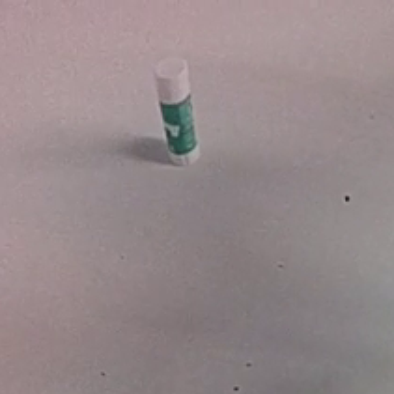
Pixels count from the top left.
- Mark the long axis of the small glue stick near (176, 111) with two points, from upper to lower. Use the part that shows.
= (169, 58) and (186, 165)
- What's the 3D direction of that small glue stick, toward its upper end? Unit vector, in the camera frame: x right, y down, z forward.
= (-0.14, -0.62, -0.78)
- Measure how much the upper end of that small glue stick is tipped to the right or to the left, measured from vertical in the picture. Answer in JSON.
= {"direction": "left", "degrees": 9}
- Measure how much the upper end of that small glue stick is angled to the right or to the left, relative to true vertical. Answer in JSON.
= {"direction": "right", "degrees": 1}
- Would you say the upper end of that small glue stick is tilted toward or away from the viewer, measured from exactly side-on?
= Toward.
